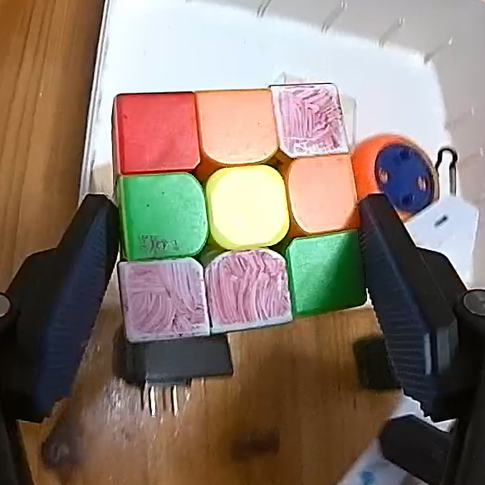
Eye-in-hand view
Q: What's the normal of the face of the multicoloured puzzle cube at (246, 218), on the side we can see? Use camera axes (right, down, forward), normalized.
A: [0.18, 0.04, -0.98]
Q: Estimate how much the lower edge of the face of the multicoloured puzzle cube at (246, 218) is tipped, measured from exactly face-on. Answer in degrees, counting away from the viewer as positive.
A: 0
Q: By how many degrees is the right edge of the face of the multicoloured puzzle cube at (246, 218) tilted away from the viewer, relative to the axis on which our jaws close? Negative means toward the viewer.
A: 8
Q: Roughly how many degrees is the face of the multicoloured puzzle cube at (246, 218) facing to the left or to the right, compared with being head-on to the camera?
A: Right by 11°.
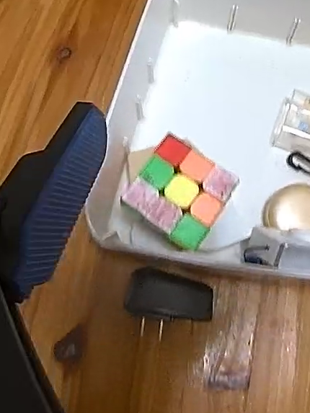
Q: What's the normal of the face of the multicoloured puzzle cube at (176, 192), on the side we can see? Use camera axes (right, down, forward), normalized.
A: [0.06, -0.13, -0.99]
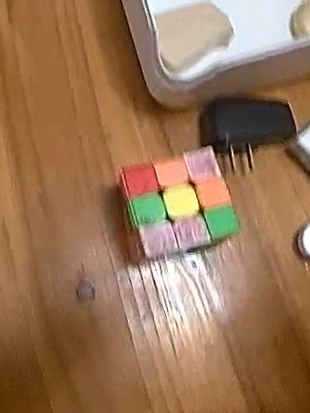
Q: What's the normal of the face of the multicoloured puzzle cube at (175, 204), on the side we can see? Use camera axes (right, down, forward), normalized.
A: [0.12, -0.19, -0.97]
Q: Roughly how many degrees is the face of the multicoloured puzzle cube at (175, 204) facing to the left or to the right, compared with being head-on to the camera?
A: Right by 9°.
